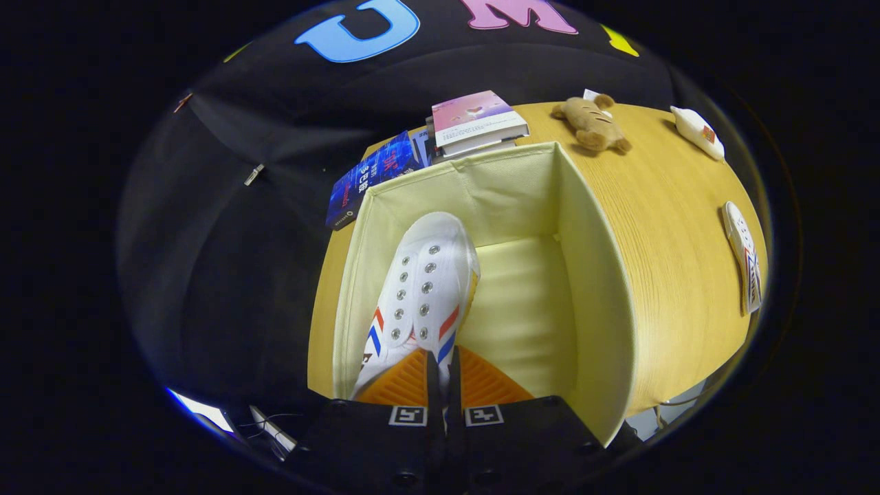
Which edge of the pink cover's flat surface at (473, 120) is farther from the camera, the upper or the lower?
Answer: upper
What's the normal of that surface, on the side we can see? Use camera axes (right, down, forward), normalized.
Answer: [-0.38, -0.45, -0.81]
